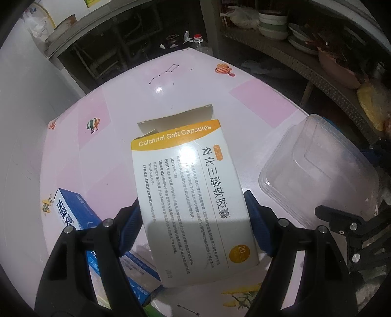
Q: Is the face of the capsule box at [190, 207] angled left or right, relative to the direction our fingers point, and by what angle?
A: 3° left
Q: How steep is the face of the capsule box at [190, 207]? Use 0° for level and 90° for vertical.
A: 12°
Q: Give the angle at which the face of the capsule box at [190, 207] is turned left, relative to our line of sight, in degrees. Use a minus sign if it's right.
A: 4
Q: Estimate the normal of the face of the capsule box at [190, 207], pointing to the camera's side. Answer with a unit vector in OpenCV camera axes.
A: [-0.04, -0.29, -0.96]
